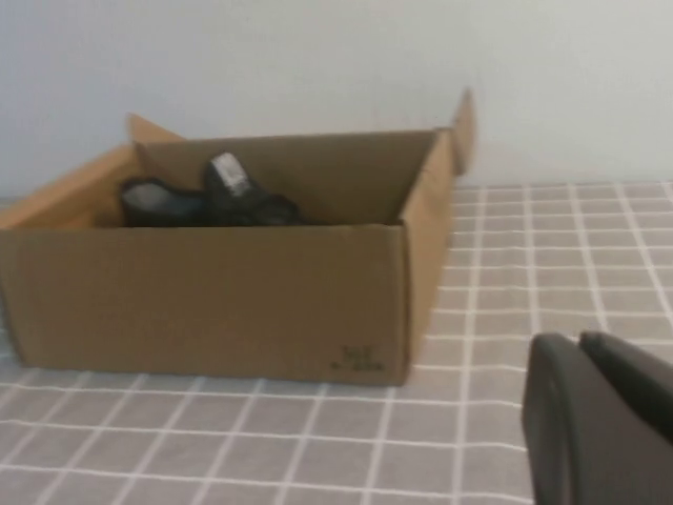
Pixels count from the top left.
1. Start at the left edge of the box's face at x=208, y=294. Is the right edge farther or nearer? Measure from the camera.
nearer
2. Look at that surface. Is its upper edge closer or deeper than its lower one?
closer
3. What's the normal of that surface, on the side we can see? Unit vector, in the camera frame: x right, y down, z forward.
x=-0.24, y=0.43, z=-0.87
